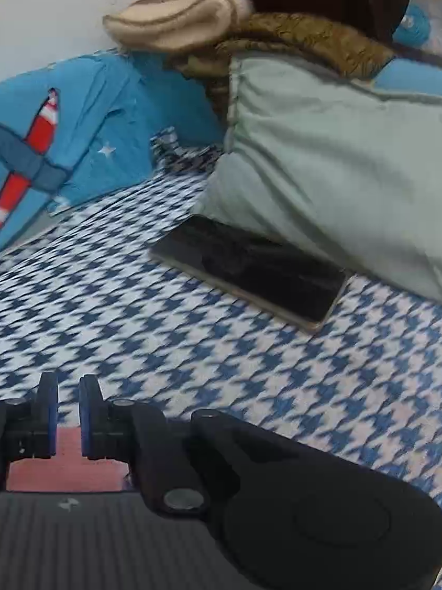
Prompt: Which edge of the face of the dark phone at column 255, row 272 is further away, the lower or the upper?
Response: upper

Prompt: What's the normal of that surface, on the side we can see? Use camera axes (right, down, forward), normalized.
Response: [0.03, -0.73, -0.68]

